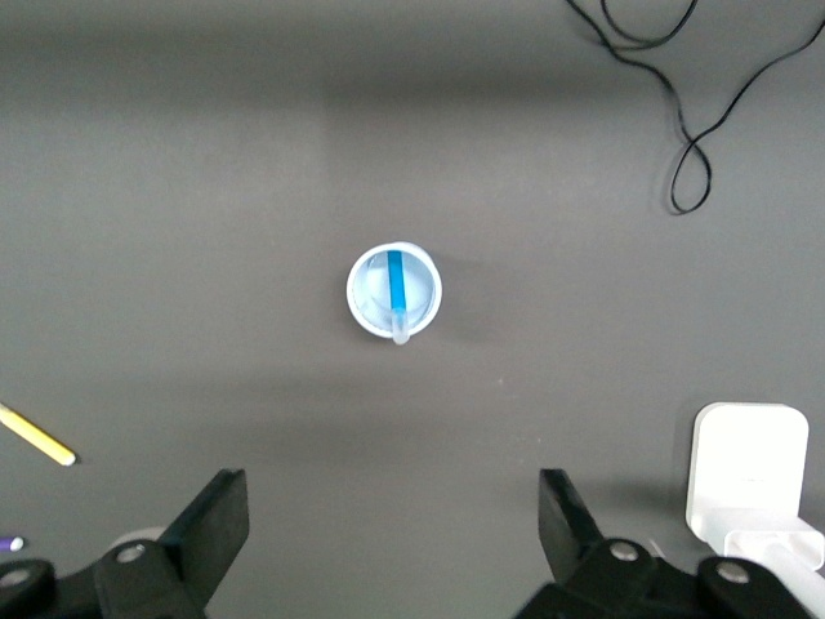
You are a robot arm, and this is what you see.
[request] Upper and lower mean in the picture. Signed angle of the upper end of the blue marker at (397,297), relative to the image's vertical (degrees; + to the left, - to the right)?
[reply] 5
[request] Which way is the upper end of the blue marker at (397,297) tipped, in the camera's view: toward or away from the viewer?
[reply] away from the viewer
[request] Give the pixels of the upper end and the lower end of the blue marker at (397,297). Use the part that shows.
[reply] (394,250) and (401,344)
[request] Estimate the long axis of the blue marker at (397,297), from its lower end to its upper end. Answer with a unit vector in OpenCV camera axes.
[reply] x=-0.08, y=-0.78, z=0.62
